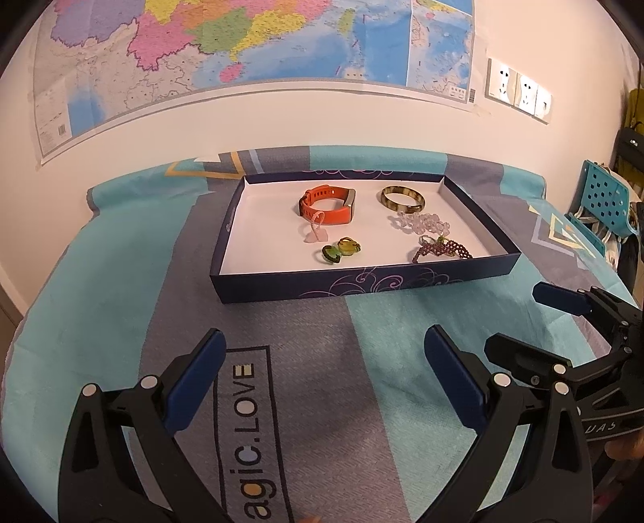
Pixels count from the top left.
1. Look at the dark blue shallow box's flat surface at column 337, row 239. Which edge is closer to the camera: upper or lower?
Lower
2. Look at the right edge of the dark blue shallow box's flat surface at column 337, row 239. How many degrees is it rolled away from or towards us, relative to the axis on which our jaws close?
1 deg away
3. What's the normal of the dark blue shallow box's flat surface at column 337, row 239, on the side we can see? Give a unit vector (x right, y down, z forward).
(0.03, -0.72, -0.69)
